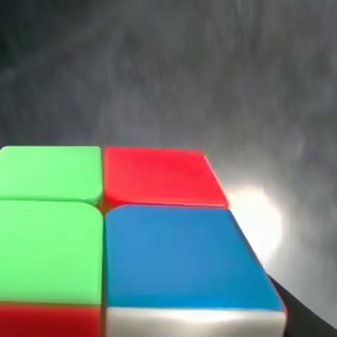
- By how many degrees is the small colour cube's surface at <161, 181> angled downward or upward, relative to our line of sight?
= upward by 59 deg
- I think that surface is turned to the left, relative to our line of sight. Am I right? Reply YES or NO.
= NO
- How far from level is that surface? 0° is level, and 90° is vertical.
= 65 deg
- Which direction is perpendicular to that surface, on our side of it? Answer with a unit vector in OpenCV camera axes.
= (0.10, -0.87, -0.49)
